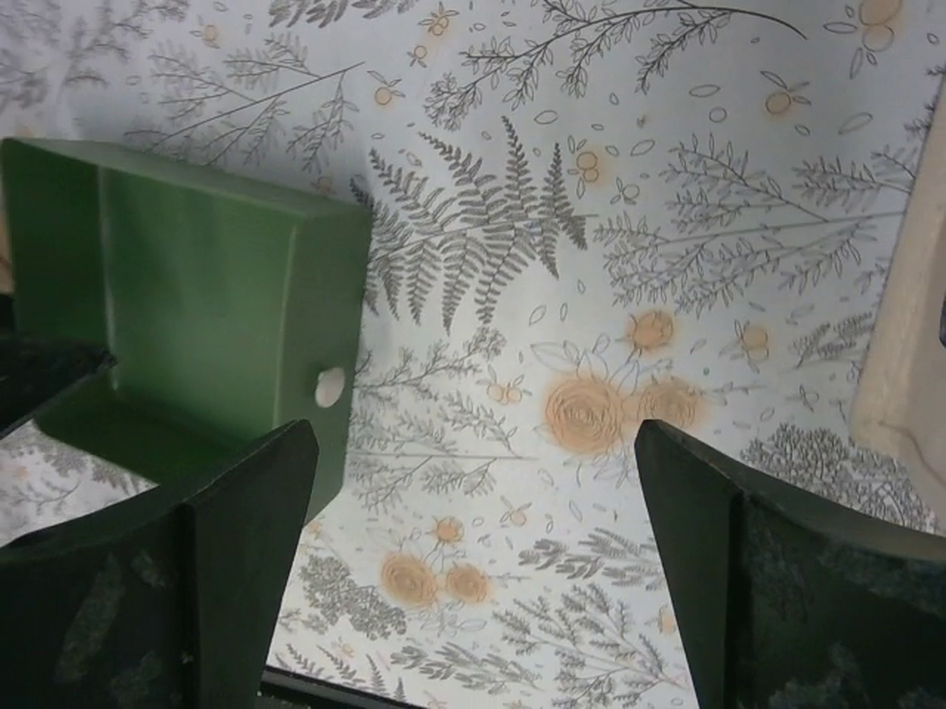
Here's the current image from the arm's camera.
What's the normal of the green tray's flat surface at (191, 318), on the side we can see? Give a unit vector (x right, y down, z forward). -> [-0.35, 0.30, -0.89]
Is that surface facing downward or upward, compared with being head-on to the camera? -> down
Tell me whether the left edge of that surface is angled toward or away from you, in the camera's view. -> away
